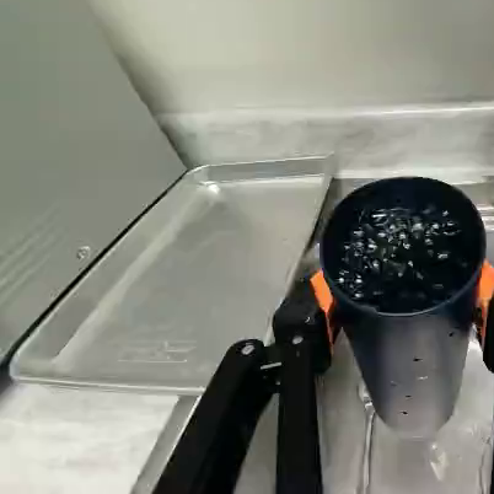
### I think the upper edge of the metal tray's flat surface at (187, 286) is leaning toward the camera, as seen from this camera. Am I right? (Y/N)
N

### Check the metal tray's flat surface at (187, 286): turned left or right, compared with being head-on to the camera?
left

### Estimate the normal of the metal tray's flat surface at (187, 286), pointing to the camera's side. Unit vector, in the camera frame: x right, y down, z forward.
[-0.42, -0.68, -0.60]

